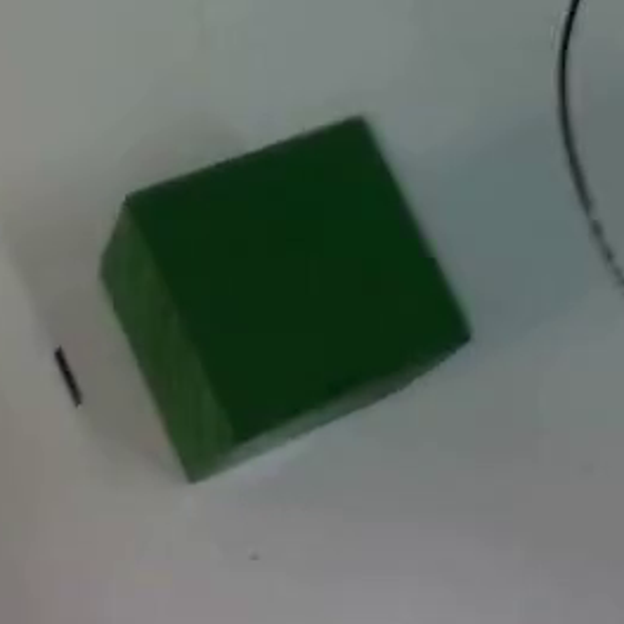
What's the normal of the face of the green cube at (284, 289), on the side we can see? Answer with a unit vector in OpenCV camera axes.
[0.21, -0.28, -0.94]
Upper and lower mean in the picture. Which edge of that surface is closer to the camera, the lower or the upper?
The lower edge
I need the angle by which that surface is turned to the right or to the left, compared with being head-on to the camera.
12° to the right
